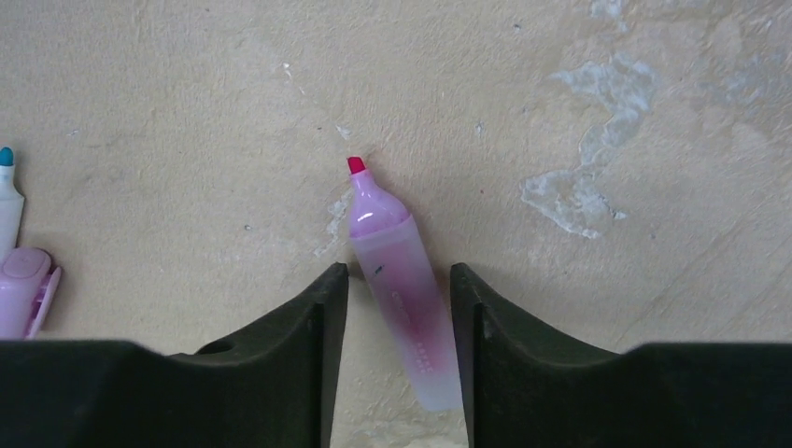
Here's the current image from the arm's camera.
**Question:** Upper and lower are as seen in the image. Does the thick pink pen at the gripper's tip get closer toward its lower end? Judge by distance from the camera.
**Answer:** No

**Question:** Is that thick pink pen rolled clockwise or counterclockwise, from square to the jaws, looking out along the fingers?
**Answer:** Counterclockwise

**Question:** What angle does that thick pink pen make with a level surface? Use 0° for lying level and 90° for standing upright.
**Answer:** 1°

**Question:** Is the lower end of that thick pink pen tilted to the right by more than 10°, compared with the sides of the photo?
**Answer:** Yes

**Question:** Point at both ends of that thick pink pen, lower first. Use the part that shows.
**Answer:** x=450, y=410 and x=355, y=156

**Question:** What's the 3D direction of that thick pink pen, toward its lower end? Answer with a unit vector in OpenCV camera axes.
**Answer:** [0.33, 0.90, 0.28]

